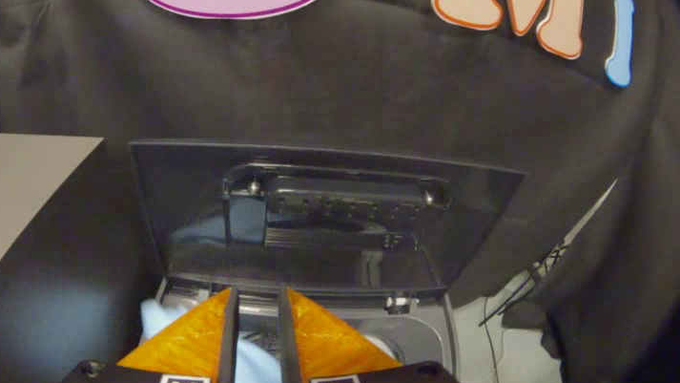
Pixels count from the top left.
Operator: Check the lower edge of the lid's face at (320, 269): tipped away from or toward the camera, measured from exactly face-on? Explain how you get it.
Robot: Normal (right, down, forward): (0.08, 0.62, -0.78)
Result: Away from the camera
